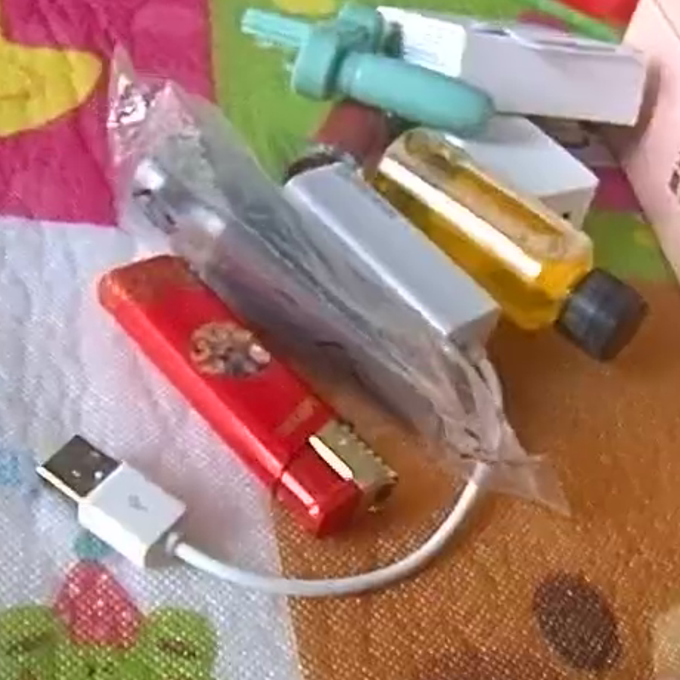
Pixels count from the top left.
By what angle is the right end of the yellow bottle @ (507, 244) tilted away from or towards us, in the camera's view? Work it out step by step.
Ends: right (625, 343); left (388, 145)
Axis, left to right (right, down, forward): (0.69, 0.63, -0.35)
Result: 17 degrees towards.
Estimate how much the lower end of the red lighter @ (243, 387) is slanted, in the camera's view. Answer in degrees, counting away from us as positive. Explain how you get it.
Ends: lower (370, 513); upper (118, 260)
Axis, upper to lower (right, down, forward): (0.65, 0.59, -0.47)
Result: -31
